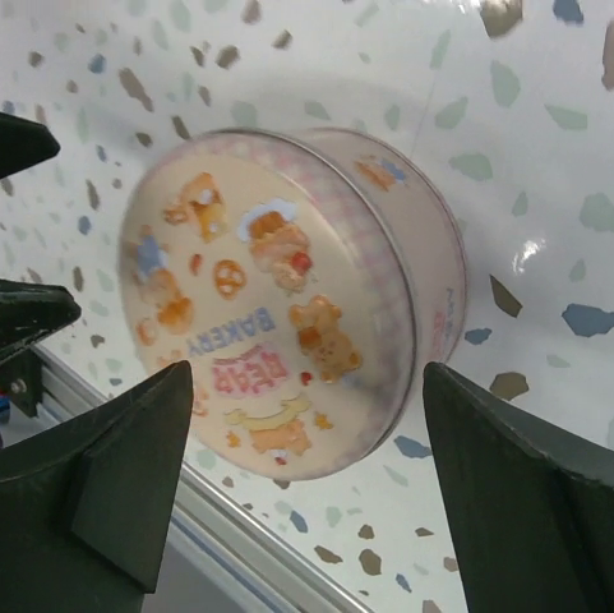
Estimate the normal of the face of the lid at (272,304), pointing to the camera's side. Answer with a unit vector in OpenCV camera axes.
(-0.55, 0.30, -0.78)
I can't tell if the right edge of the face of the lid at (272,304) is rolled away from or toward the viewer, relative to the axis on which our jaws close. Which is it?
Toward
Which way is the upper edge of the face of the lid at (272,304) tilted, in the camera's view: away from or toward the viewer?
Toward
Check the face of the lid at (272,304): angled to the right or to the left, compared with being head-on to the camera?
Left
